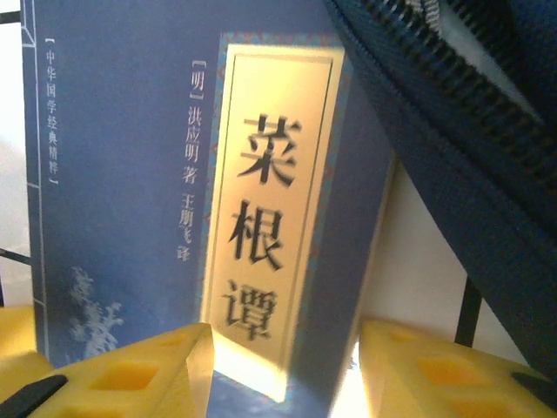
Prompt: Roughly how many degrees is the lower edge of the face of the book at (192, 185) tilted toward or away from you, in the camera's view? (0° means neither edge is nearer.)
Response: 8 deg away from me.

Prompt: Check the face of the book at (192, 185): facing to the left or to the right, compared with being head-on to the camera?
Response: To the left.

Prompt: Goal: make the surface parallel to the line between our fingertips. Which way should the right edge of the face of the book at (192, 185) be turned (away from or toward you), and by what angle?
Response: Turn it 25 deg away from me.

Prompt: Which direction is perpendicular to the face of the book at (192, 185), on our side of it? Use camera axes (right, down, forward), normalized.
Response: [-0.43, 0.16, -0.89]

